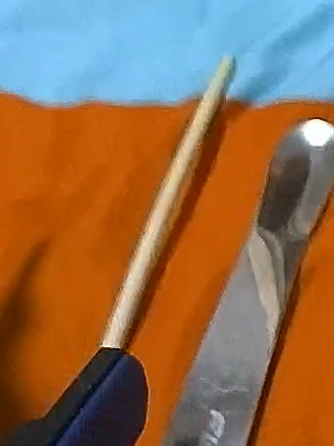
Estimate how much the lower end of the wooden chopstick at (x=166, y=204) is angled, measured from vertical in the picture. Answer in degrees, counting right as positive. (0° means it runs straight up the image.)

-22

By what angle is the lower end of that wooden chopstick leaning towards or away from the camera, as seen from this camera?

34° towards

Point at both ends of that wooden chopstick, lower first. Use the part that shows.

(x=111, y=353) and (x=231, y=57)

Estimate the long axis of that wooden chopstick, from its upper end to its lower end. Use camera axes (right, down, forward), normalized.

[-0.33, 0.80, -0.50]

